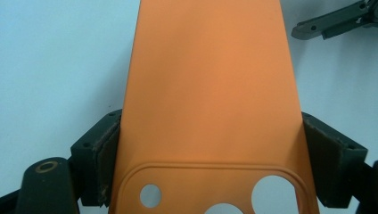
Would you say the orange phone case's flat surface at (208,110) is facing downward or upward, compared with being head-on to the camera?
upward

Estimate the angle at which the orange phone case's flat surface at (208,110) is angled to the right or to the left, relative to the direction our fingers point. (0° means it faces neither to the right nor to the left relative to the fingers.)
1° to the right

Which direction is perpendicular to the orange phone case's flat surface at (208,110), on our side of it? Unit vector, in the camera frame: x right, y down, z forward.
x=0.02, y=-0.35, z=-0.94

